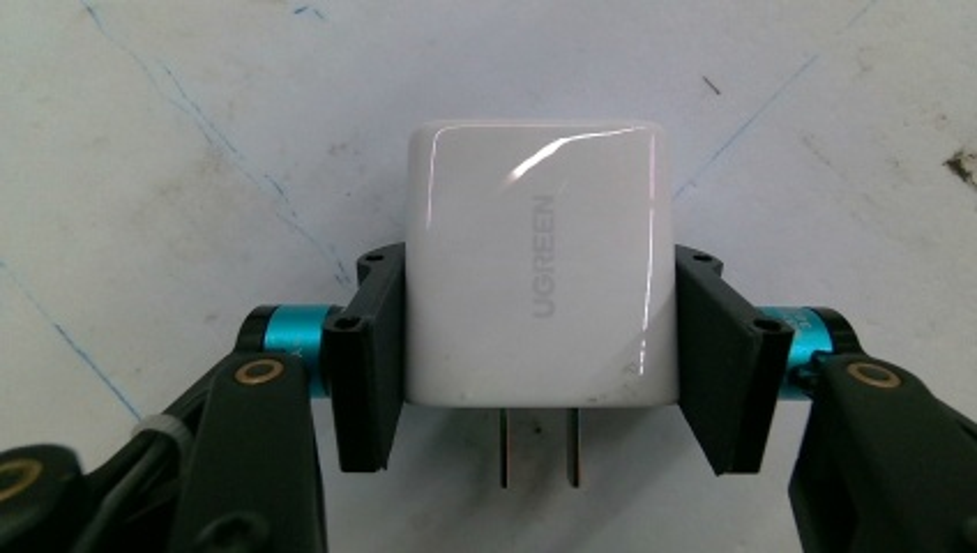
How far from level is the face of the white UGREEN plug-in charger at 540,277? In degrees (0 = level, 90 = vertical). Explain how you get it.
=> Normal (right, down, forward): x=-0.02, y=-0.07, z=-1.00
Up: x=-0.01, y=-0.12, z=-0.99
Result: 3 degrees.
